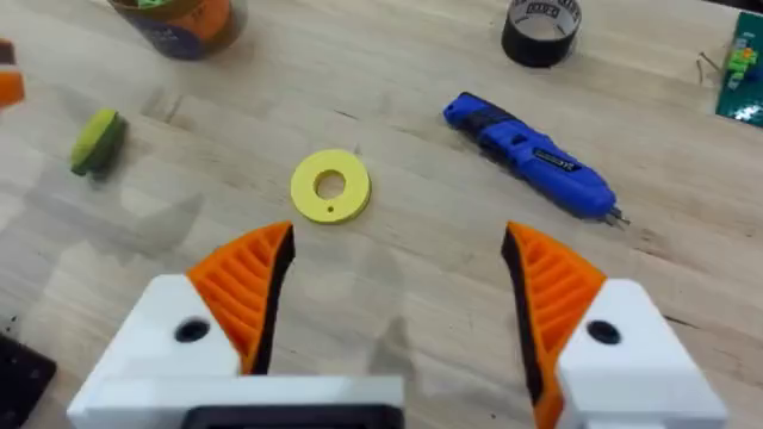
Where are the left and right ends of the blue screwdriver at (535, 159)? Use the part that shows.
(452, 100) and (627, 225)

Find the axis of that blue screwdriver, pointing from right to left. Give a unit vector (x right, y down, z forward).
[-0.70, -0.63, 0.33]

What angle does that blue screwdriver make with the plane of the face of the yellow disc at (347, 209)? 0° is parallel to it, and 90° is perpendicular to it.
2°.

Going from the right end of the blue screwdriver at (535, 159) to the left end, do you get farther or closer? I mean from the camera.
Farther.

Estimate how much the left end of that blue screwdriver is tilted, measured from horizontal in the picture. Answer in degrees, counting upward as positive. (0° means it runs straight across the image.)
36

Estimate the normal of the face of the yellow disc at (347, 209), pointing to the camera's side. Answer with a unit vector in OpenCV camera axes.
[-0.09, -0.33, -0.94]

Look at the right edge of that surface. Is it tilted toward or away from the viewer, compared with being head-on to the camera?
Toward.

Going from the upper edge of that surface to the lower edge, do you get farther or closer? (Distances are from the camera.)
Closer.

